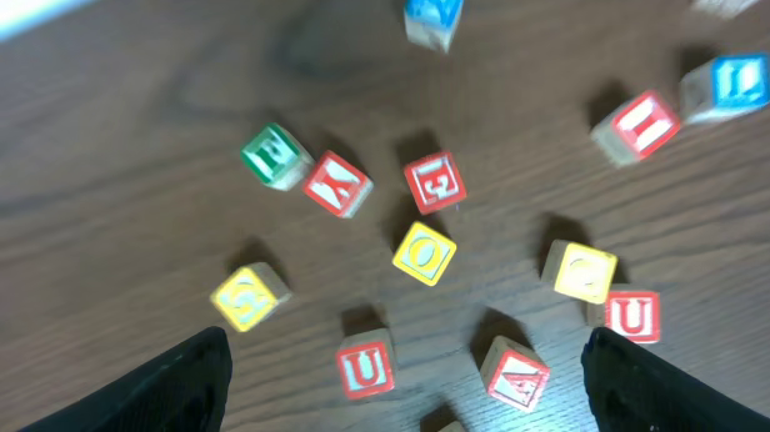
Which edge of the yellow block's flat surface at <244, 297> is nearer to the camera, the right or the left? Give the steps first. Normal (right, down, forward): x=-0.07, y=0.03, z=-1.00
Result: right
